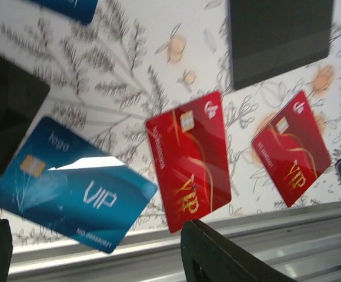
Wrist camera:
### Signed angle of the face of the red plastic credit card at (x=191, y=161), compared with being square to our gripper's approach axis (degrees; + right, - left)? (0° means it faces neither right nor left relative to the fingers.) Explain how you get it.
Normal (right, down, forward): x=0.57, y=0.28, z=-0.77
Fingers: x=-0.25, y=-0.42, z=0.87
Result: 20

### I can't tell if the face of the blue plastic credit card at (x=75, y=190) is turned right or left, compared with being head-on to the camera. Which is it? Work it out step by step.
Normal (right, down, forward): x=0.57, y=0.28, z=-0.77
Result: right

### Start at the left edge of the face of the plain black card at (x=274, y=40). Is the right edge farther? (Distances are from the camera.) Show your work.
Normal (right, down, forward): x=0.57, y=0.28, z=-0.77
Result: yes

